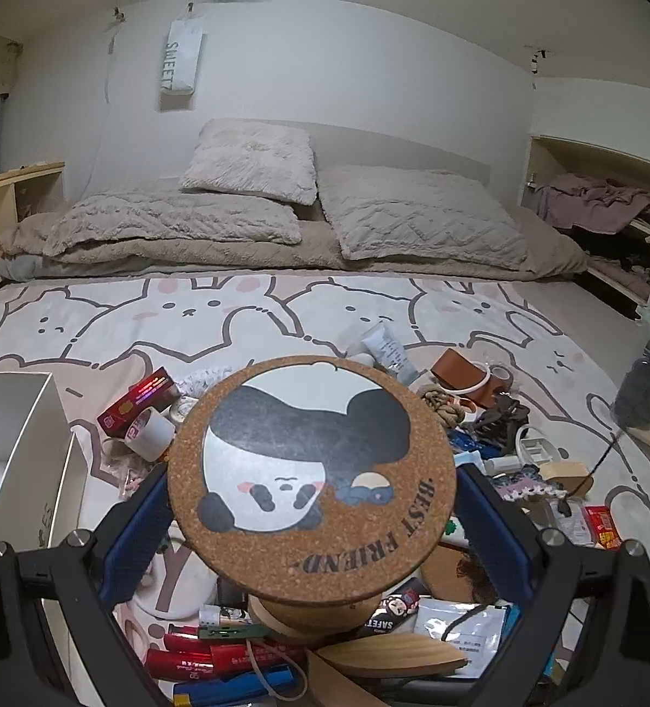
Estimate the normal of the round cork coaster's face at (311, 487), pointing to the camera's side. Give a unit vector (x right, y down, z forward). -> (0.05, -0.77, -0.64)
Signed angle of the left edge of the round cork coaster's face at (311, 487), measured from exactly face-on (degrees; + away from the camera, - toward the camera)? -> -2
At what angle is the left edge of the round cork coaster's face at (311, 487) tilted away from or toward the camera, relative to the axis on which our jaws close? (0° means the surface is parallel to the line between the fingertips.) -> Toward by 1 degree.
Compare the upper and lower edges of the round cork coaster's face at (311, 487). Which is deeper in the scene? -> Upper.
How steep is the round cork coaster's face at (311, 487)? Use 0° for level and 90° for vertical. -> 7 degrees.
